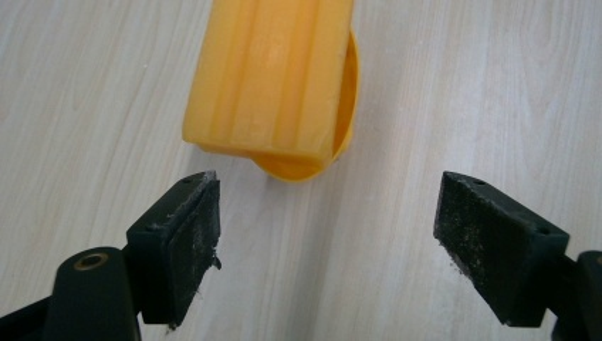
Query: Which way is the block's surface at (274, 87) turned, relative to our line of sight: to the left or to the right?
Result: To the left.
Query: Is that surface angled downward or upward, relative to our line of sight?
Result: Upward.
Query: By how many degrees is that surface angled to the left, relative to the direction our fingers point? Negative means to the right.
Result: 8
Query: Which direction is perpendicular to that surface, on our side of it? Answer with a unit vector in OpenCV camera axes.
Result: [-0.12, -0.18, -0.98]
